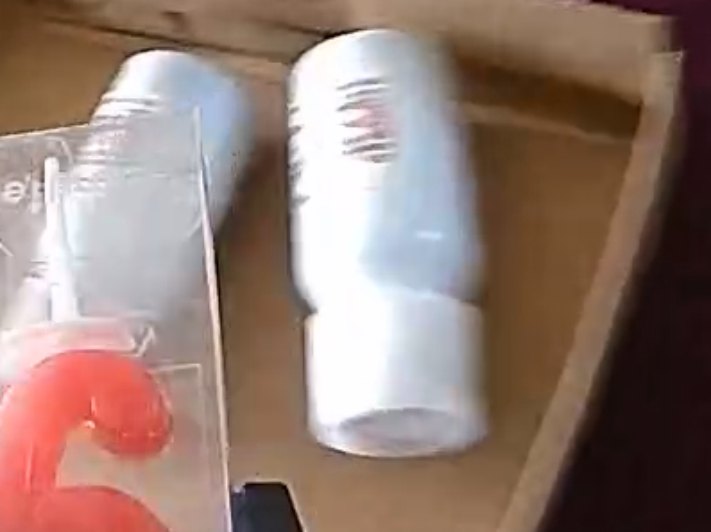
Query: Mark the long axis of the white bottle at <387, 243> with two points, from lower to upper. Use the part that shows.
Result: <399, 457> and <367, 30>
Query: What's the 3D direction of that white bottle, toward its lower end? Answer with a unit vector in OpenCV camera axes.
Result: x=0.05, y=0.93, z=-0.37
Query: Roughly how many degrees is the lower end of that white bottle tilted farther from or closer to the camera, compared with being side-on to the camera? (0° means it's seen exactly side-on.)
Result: 24° closer
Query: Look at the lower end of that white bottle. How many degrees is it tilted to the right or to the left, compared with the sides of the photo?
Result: 4° right
